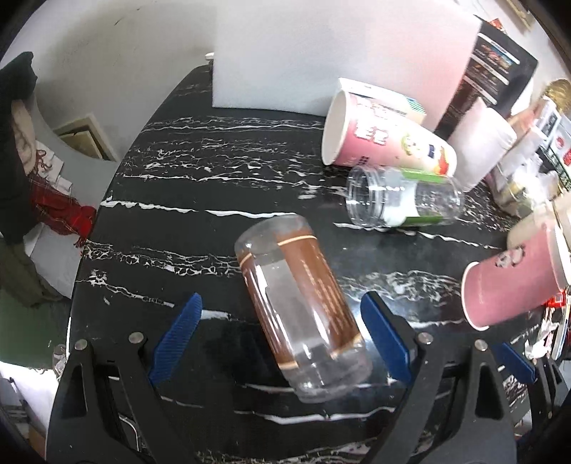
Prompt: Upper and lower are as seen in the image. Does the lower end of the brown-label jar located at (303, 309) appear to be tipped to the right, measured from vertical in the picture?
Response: Yes.

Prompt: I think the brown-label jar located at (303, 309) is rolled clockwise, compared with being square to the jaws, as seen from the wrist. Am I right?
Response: No.

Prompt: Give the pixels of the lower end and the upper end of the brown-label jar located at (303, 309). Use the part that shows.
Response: (340, 397) and (266, 219)

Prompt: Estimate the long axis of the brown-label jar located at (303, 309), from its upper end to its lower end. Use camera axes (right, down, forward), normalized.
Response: [0.36, 0.86, -0.36]

